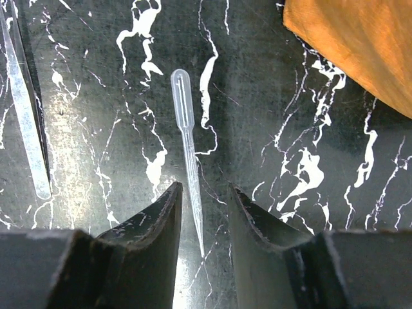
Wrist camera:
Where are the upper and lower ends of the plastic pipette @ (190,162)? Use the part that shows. (178,69) and (203,257)
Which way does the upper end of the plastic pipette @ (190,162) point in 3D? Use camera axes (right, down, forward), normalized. [-0.10, -0.92, -0.39]
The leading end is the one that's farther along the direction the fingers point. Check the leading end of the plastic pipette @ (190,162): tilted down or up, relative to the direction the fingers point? up
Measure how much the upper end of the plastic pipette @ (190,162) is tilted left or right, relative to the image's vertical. left by 8°
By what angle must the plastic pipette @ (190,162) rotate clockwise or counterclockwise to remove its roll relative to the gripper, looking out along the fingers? turn it clockwise by 5°
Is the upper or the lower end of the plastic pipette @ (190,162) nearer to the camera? upper
